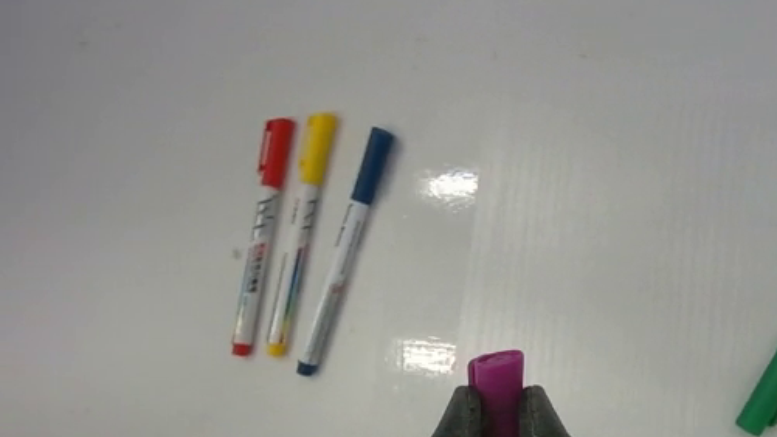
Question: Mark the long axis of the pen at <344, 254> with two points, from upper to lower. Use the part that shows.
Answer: <384, 130> and <306, 376>

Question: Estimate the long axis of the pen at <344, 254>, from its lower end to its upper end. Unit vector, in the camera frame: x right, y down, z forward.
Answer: (0.32, -0.95, 0.02)

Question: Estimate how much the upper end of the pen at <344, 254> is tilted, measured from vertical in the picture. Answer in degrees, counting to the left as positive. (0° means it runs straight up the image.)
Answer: -18

